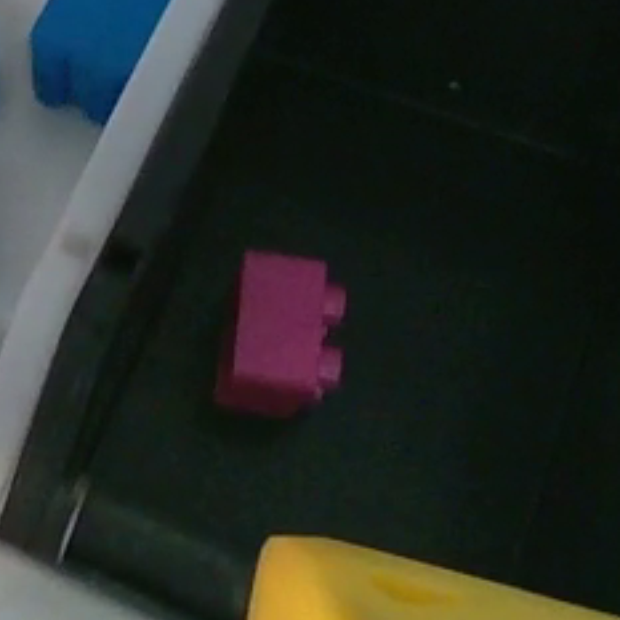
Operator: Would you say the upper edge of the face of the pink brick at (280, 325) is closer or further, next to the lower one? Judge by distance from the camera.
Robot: further
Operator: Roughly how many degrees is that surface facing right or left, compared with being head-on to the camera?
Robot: 11 degrees right
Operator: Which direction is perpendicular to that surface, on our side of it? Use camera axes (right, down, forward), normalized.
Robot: [0.19, -0.33, -0.92]
